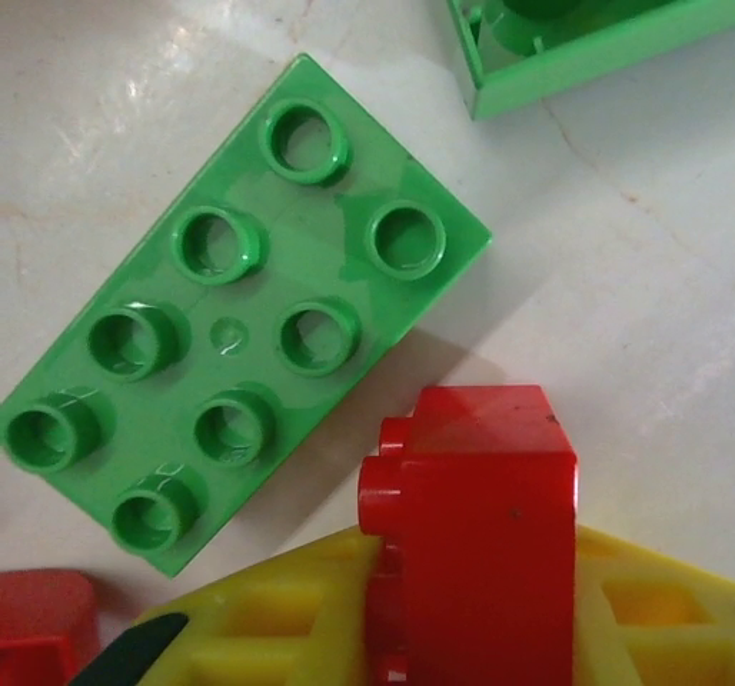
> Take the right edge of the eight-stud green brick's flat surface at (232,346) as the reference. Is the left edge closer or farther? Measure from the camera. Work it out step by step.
Normal (right, down, forward): x=-0.13, y=0.17, z=-0.98
Result: Farther.
